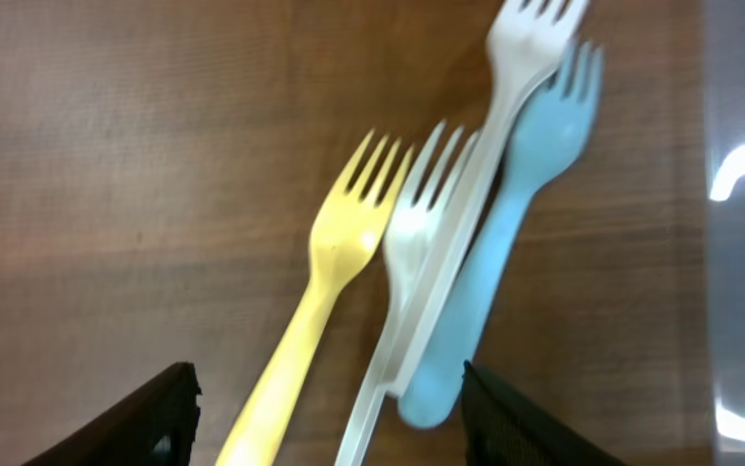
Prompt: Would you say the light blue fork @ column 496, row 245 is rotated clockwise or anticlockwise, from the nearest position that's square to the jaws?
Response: clockwise

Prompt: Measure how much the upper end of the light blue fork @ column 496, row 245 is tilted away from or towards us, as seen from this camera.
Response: towards by 4°

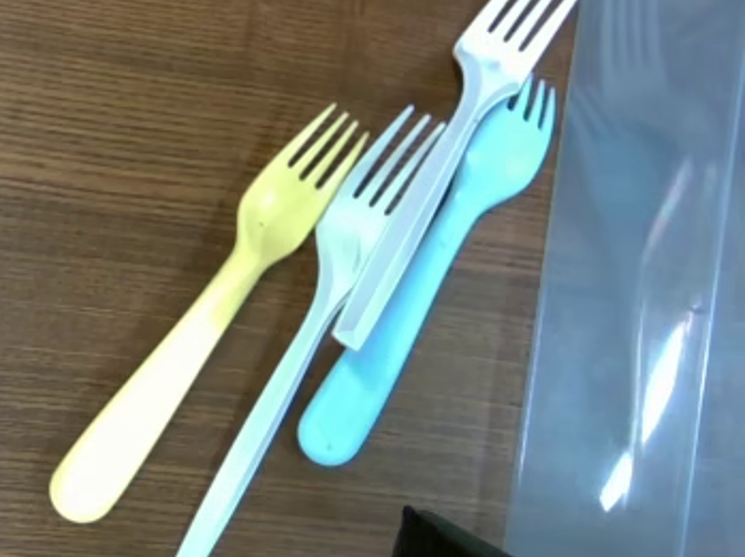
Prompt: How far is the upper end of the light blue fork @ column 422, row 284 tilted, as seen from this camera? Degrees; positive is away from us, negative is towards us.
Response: 20

